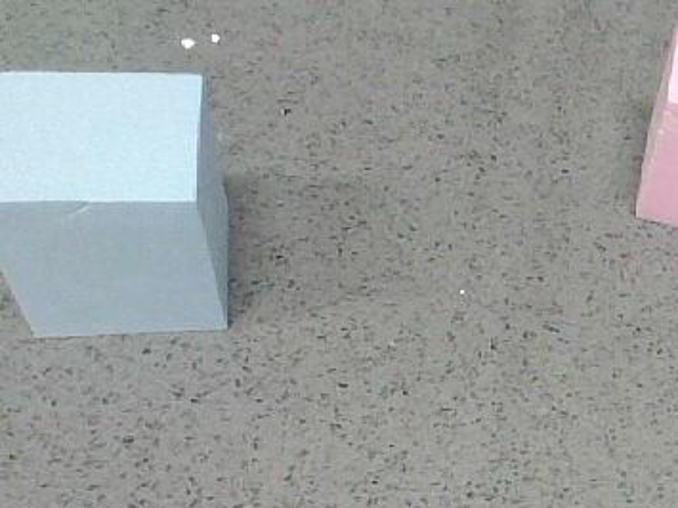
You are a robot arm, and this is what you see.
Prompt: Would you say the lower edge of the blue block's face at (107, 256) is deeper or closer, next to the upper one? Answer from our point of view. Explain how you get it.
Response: Normal (right, down, forward): [0.03, 0.72, -0.69]
Result: Deeper.

